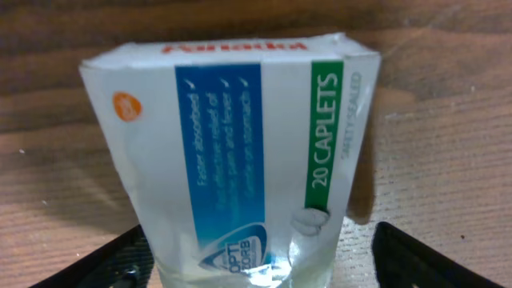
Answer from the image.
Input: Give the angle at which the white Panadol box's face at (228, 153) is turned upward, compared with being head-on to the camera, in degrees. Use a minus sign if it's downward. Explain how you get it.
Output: Normal (right, down, forward): [0.10, 0.39, -0.92]
Result: -25
